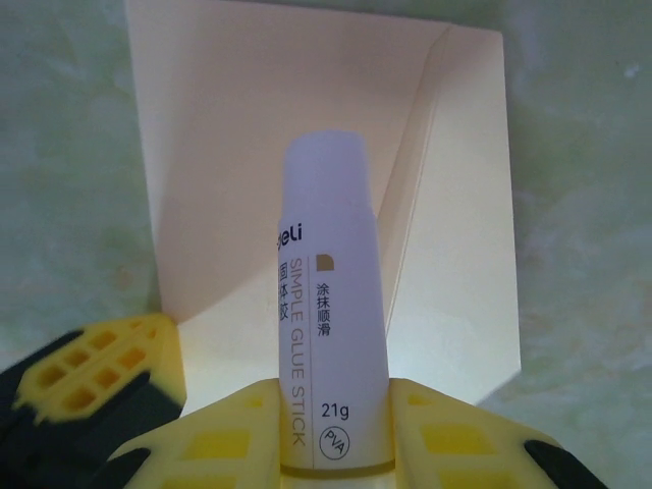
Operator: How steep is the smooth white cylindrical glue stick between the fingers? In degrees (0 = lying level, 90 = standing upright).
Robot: 44°
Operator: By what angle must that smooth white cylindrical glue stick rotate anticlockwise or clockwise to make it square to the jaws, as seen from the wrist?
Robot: 0°
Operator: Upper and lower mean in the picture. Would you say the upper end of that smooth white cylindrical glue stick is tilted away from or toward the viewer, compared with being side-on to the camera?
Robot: away from the viewer
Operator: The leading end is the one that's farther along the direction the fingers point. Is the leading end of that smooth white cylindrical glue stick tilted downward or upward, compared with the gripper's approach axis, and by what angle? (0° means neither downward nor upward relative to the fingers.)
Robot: 48° upward
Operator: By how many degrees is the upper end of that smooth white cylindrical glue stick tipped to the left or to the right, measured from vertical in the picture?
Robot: 1° to the left
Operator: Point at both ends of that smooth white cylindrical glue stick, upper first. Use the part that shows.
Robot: column 326, row 131 and column 333, row 470
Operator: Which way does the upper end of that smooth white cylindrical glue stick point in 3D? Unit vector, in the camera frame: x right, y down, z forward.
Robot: [-0.02, -0.95, 0.30]
